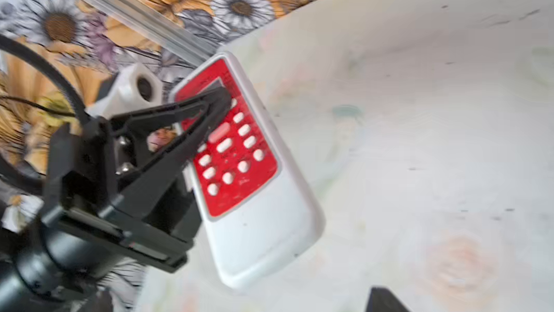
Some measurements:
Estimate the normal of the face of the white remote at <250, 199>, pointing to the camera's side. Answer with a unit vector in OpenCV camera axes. (-0.45, -0.40, -0.80)
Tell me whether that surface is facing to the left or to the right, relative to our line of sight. Left
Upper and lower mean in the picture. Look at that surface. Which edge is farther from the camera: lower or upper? Upper
